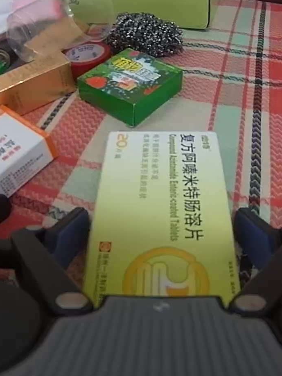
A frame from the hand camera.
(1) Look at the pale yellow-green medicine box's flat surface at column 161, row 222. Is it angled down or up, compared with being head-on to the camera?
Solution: up
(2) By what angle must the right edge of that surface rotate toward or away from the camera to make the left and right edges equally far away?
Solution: turn it away from the camera by 1°
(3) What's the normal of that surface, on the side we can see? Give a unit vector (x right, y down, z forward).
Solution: x=-0.06, y=-0.61, z=-0.79
